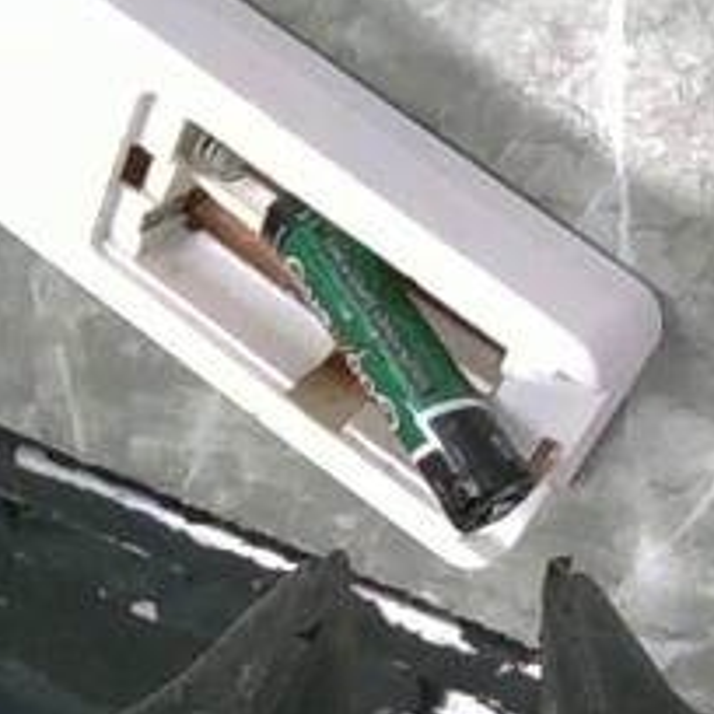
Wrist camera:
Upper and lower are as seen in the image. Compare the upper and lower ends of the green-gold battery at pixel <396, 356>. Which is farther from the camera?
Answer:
Upper.
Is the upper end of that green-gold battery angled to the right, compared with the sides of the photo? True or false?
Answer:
False.
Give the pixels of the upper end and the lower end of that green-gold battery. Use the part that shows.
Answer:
<286, 195> and <504, 514>
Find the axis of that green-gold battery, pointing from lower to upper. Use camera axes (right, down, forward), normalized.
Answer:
[-0.52, -0.78, 0.34]
